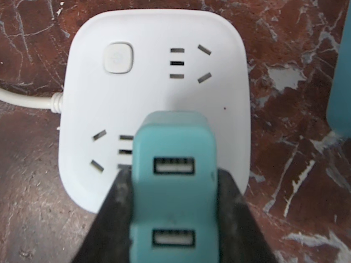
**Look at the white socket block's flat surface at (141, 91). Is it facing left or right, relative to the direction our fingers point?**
Left.

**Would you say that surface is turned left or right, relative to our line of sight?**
Left.

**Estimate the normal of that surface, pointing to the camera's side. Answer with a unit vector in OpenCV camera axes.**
(-0.08, 0.10, -0.99)

